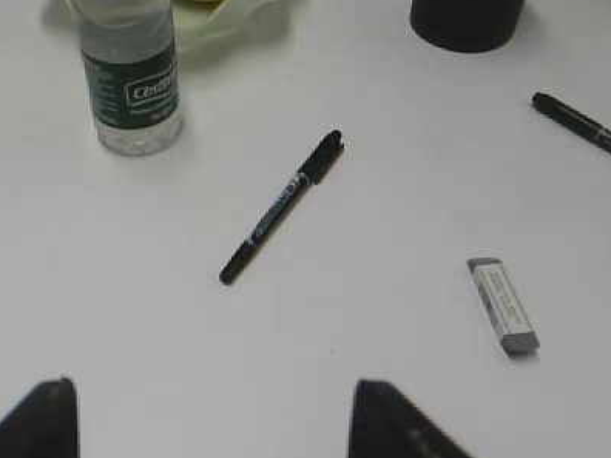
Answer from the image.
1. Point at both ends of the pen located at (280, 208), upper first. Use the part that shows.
(342, 134) and (221, 281)
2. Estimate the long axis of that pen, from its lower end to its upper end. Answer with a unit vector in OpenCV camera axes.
(0.49, -0.64, 0.58)
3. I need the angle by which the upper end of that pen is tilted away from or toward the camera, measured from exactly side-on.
36° away from the camera.
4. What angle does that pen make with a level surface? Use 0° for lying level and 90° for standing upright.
1°.
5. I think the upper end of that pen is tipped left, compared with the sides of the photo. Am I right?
No.
